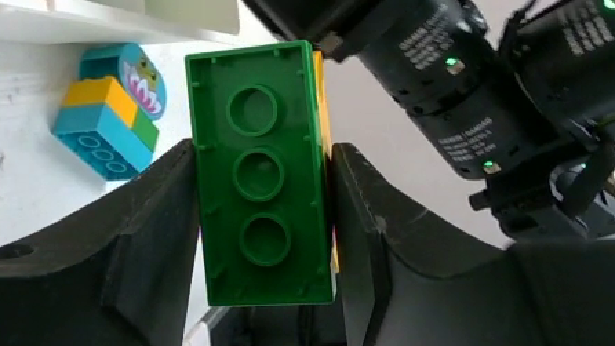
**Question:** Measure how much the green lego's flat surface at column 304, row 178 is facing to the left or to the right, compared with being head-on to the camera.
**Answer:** Left by 6°.

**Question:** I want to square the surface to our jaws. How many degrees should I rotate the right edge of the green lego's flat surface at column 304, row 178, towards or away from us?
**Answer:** Turn it away from us by 6°.

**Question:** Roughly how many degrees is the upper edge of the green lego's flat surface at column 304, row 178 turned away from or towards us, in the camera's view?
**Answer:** Towards by 6°.

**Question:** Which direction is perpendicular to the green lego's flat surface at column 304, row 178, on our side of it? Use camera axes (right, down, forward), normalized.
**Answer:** (-0.09, 0.09, -0.99)

